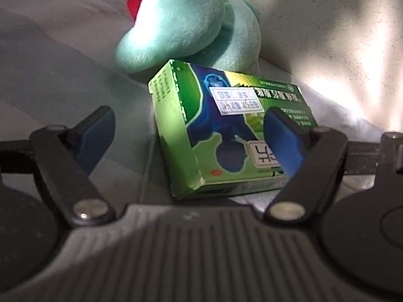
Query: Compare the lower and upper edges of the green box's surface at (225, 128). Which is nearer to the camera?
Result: lower
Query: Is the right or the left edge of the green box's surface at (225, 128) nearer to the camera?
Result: left
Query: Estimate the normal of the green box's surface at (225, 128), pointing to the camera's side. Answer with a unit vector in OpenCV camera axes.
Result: x=0.54, y=-0.43, z=-0.72
